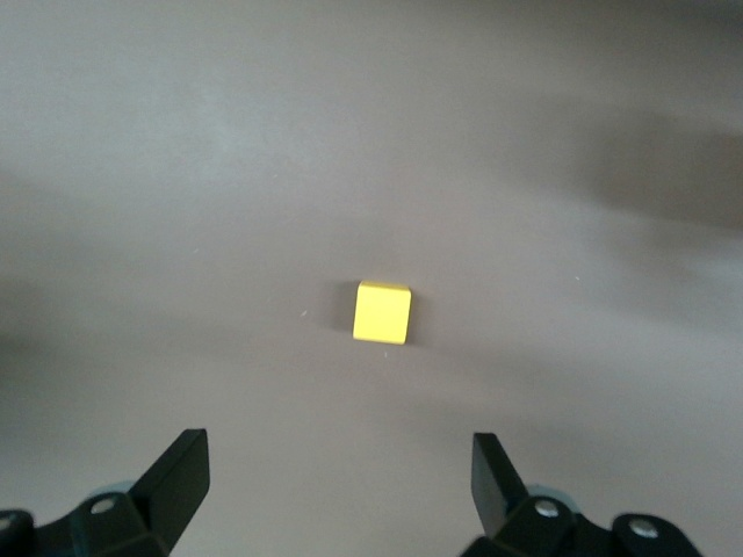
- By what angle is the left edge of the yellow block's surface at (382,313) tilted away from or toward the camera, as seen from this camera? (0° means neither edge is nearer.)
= away from the camera by 2 deg
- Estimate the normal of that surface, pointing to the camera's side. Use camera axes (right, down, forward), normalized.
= [-0.06, 0.05, -1.00]
